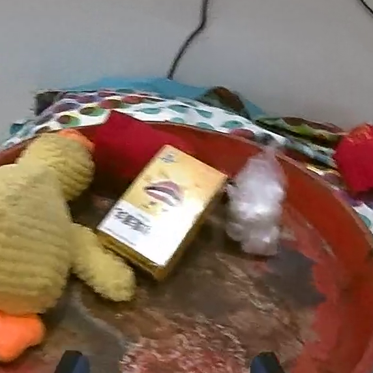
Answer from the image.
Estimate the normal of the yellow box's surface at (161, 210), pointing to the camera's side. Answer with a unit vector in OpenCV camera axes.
[0.08, -0.54, -0.84]
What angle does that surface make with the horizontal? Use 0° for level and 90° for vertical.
24°.
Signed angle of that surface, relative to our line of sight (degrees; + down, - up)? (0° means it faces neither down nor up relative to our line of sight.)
-29
